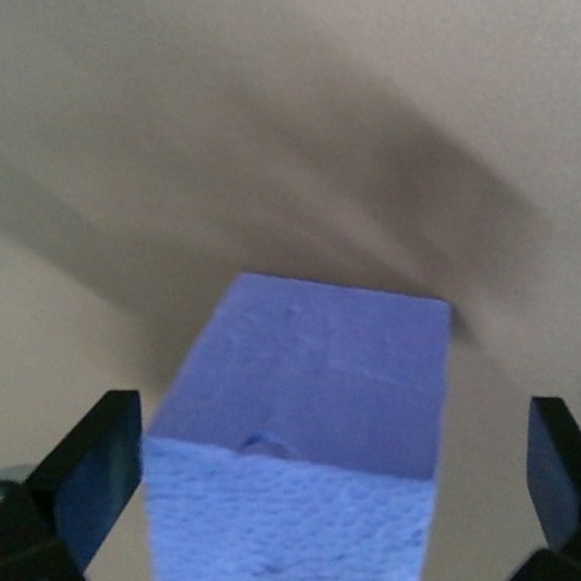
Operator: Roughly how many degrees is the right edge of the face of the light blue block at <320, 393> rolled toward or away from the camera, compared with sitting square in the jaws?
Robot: away by 7°
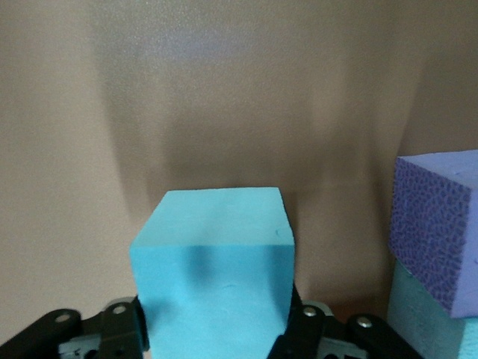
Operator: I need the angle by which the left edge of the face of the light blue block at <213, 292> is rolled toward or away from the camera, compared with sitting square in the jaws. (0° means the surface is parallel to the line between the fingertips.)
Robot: 0°
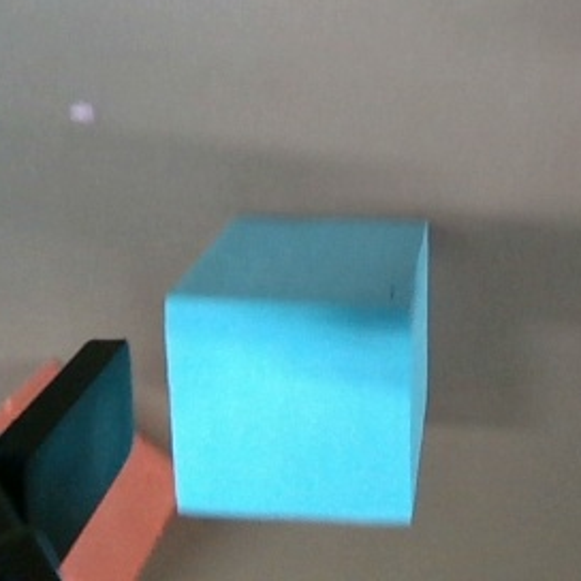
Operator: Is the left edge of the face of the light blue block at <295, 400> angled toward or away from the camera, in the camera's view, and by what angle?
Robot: away by 14°
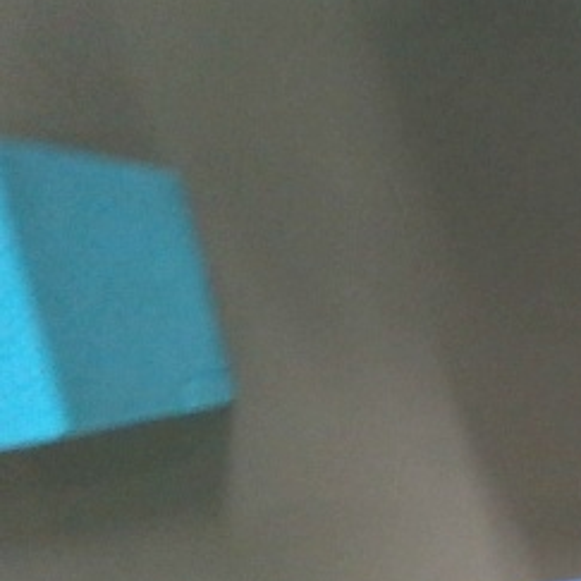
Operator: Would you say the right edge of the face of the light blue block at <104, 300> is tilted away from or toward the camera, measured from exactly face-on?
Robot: away
